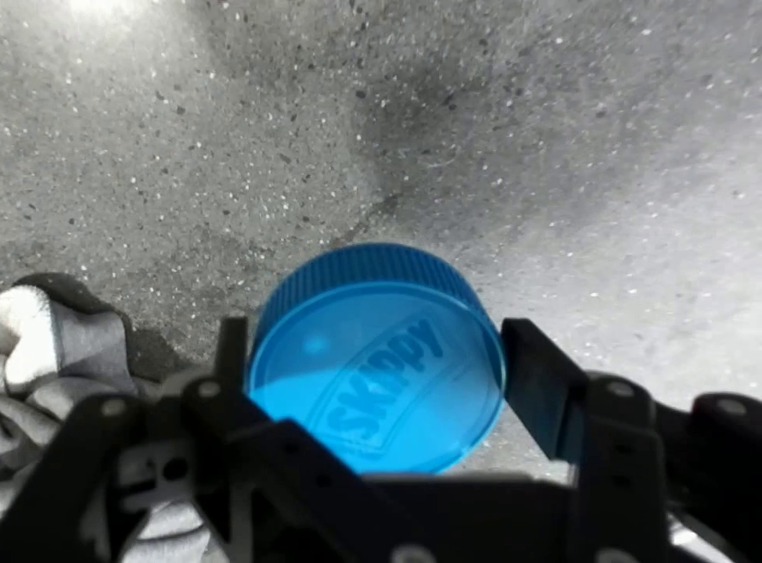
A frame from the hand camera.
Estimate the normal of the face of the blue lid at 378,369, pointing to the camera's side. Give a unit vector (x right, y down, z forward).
[0.15, 0.36, -0.92]
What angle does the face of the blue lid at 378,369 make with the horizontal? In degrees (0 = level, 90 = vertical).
11°
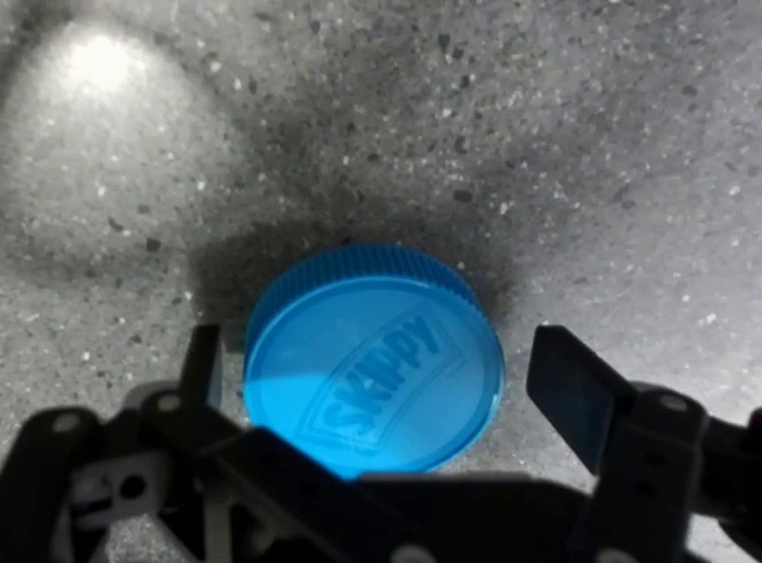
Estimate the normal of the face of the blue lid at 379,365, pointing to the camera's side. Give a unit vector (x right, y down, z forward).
[0.16, 0.46, -0.87]
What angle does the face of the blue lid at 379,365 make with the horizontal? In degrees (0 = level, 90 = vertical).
1°
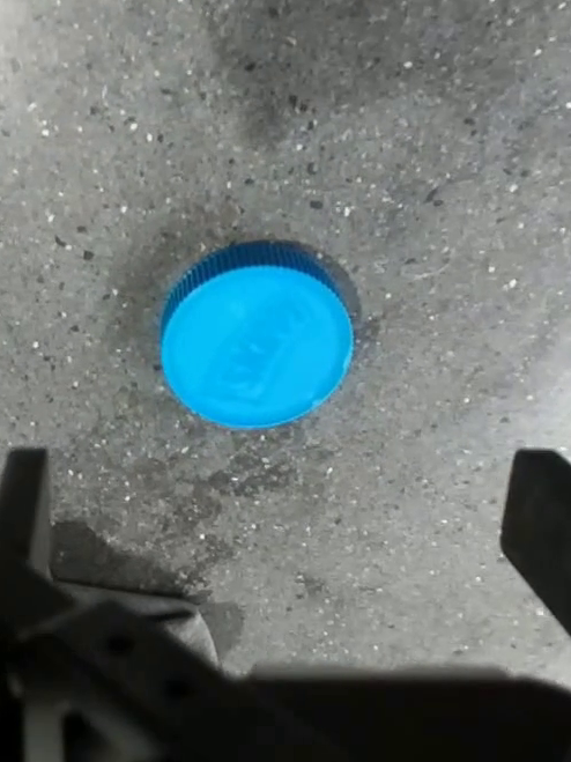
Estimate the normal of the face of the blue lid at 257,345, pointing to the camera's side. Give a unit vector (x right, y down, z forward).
[0.19, 0.56, -0.81]
